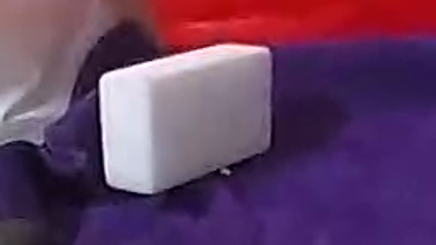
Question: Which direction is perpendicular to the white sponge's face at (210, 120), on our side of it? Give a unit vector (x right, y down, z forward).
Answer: [0.74, 0.08, -0.67]

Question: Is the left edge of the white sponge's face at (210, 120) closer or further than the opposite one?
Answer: Closer.

